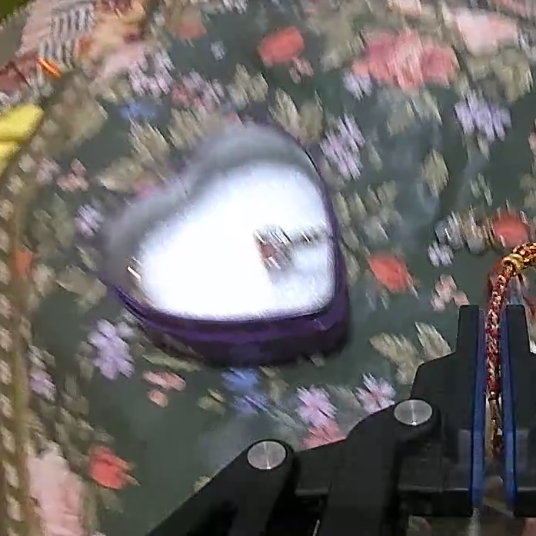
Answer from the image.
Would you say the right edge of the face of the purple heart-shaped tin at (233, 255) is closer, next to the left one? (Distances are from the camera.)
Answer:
Yes
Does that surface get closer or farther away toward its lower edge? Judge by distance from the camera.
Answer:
Closer
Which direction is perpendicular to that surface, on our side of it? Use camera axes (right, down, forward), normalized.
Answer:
[-0.30, -0.53, -0.79]
